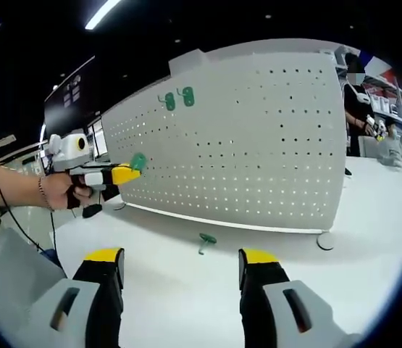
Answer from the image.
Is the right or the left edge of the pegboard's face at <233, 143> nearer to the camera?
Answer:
right
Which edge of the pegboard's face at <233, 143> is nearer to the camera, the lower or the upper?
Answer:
upper
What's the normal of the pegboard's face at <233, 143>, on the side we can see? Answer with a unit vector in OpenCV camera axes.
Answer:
(-0.44, 0.32, -0.84)
